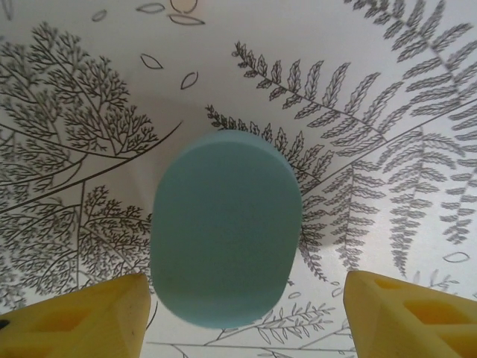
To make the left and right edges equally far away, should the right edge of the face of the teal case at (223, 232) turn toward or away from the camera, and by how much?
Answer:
Turn it 3 degrees away from the camera
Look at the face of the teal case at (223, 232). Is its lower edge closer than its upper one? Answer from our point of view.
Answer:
No
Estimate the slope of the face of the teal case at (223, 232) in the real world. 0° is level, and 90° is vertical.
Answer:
1 degree
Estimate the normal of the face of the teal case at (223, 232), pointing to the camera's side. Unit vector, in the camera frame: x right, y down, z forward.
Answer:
x=0.01, y=0.31, z=-0.95
